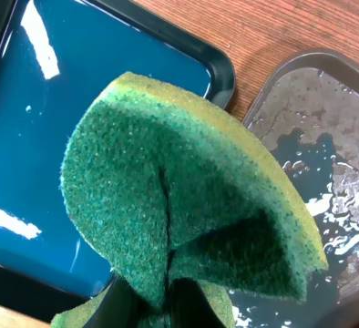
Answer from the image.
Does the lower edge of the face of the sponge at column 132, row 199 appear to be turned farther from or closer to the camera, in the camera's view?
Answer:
farther
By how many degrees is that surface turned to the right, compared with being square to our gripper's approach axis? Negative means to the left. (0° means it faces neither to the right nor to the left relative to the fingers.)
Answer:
-3
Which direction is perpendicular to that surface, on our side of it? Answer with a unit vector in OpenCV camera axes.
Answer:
[0.03, 0.08, -1.00]
